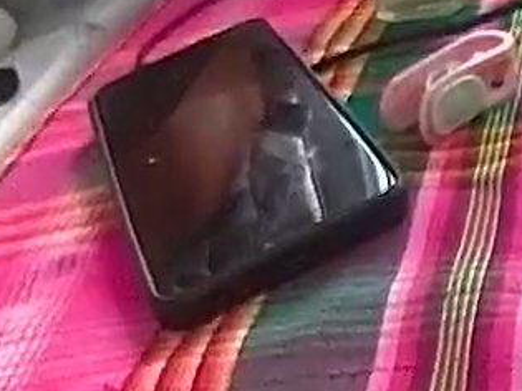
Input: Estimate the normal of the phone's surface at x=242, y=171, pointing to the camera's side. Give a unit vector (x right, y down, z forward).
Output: x=-0.28, y=-0.82, z=-0.51
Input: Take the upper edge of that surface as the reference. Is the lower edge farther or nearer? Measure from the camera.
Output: Nearer.
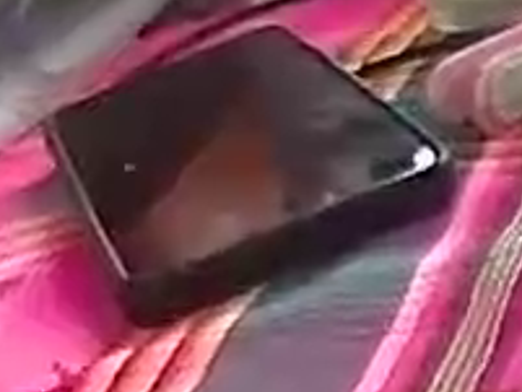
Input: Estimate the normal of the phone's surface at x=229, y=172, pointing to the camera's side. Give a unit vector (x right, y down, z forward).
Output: x=-0.27, y=-0.89, z=-0.36
